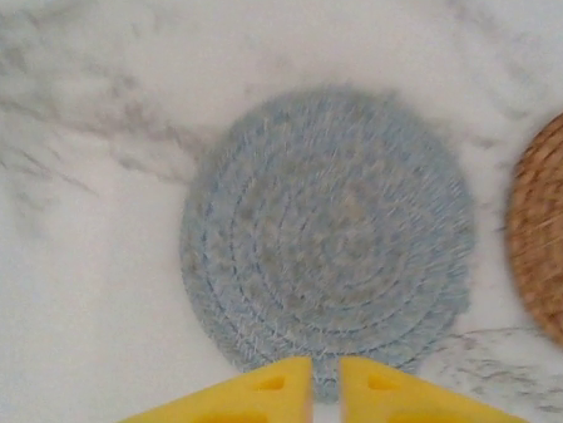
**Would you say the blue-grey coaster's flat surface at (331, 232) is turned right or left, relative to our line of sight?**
Right.

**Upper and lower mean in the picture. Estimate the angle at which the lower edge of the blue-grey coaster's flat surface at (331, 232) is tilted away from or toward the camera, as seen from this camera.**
Toward the camera by 1°.

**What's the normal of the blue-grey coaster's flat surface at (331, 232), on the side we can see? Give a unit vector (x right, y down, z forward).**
x=0.10, y=-0.05, z=-0.99

